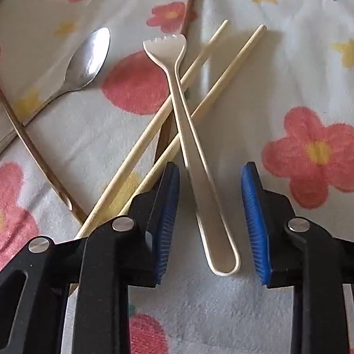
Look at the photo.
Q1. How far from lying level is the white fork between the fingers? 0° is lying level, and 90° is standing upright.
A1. 2°

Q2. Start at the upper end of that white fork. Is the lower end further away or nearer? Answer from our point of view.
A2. Nearer

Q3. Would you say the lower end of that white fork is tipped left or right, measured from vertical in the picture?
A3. Right

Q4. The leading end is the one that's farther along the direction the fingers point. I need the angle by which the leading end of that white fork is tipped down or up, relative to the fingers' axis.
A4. 43° up

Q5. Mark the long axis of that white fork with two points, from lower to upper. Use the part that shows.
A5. 228,275 and 162,36

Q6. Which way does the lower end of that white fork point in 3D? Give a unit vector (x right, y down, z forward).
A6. x=0.22, y=0.92, z=-0.31

